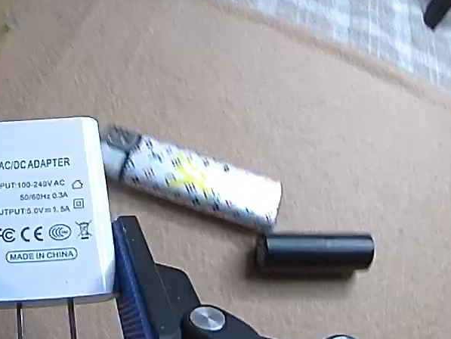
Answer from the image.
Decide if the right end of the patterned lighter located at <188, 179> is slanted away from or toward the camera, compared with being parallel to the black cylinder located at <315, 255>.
Toward
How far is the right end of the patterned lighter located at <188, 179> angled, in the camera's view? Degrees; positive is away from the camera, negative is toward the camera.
0
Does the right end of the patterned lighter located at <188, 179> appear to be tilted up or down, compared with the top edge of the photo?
Down
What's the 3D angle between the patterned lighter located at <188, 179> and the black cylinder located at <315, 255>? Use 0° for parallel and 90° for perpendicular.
19 degrees
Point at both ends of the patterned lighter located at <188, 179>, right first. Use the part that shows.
<279, 212> and <96, 145>
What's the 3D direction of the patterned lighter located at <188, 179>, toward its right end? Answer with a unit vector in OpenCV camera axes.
(0.94, 0.34, 0.08)
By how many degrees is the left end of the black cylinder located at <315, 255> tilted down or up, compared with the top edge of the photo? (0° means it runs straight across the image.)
2 degrees down
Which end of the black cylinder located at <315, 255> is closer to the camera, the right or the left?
Left
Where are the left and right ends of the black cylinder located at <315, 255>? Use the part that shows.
<255, 256> and <373, 253>
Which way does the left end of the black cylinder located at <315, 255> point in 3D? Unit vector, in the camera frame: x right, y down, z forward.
(-0.97, -0.05, -0.24)
